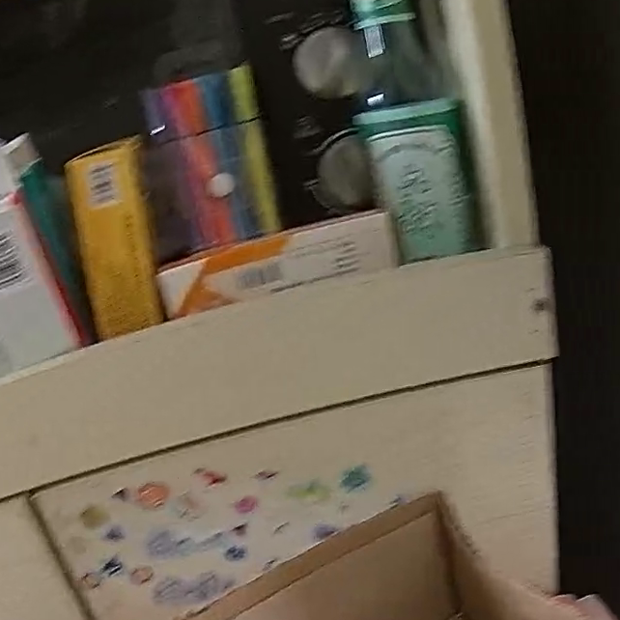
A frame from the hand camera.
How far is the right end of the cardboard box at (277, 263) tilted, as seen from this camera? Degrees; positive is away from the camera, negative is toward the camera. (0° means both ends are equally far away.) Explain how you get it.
Ends: right (394, 235); left (161, 296)
Axis, left to right (right, down, forward): (0.96, -0.25, 0.13)
Result: 6
